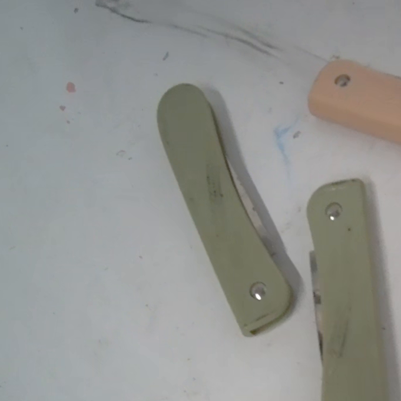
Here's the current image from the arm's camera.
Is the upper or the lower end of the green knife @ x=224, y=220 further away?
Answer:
the upper end
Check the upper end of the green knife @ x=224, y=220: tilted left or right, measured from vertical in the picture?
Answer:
left
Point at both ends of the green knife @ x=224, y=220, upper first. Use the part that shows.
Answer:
x=169, y=87 and x=269, y=328
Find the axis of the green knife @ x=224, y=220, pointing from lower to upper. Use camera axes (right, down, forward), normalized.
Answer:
(-0.27, -0.74, 0.62)
